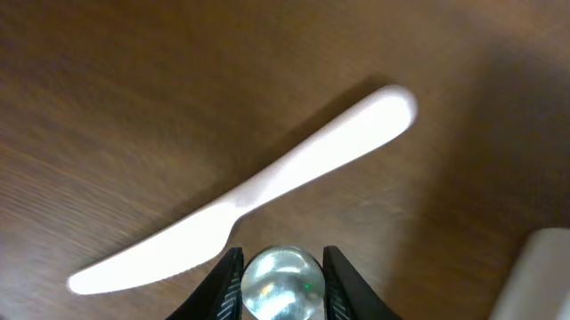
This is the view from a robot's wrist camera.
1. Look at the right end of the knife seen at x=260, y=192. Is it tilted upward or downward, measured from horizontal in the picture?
Up
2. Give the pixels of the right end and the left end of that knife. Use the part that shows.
x=412, y=93 and x=79, y=308
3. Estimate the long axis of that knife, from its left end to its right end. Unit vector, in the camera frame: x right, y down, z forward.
[0.84, -0.55, -0.04]
